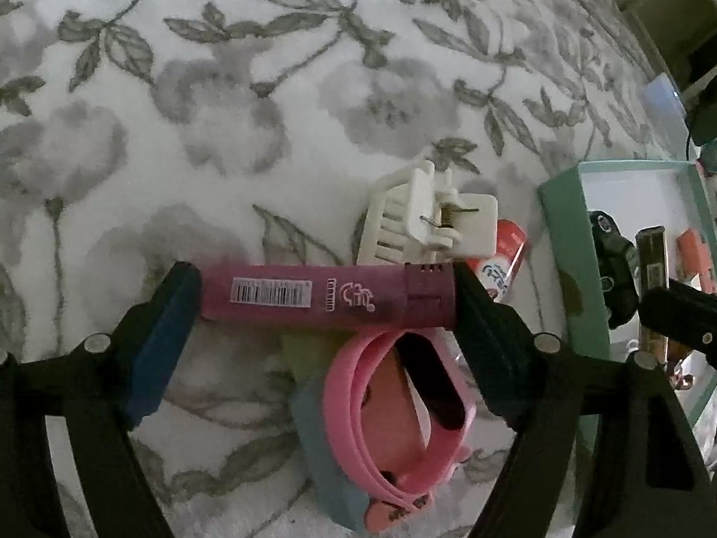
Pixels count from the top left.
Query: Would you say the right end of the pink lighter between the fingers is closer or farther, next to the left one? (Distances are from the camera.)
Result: closer
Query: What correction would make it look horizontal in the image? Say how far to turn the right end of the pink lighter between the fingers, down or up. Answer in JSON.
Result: {"turn": "up", "degrees": 1}
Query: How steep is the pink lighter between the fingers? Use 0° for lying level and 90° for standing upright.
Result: 28°
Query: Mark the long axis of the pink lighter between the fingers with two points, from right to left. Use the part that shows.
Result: <454, 295> and <198, 292>
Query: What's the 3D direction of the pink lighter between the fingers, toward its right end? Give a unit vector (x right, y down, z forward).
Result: [1.00, -0.01, -0.09]
